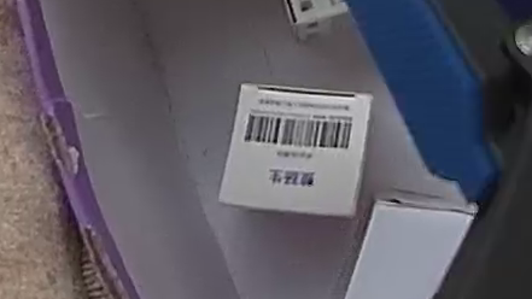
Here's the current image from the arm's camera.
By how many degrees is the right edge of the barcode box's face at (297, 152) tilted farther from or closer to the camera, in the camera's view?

Closer by 2 degrees

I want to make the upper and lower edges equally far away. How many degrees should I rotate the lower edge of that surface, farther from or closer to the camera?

Turn it closer to the camera by 1 degree

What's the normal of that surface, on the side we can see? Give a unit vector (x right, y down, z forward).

x=-0.07, y=0.00, z=-1.00

